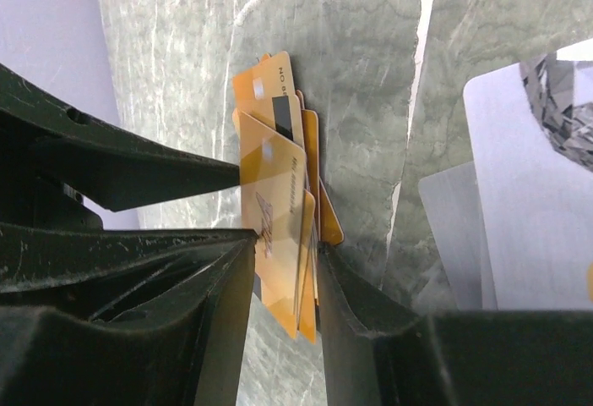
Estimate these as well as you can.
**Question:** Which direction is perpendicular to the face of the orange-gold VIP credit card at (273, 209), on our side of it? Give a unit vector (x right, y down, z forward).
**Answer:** (-0.80, 0.22, -0.56)

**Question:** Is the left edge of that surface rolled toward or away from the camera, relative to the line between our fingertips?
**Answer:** away

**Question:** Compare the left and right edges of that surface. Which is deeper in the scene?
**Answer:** left

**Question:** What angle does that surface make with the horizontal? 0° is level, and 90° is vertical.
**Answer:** 3°

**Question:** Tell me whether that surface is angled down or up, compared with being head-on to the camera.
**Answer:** down

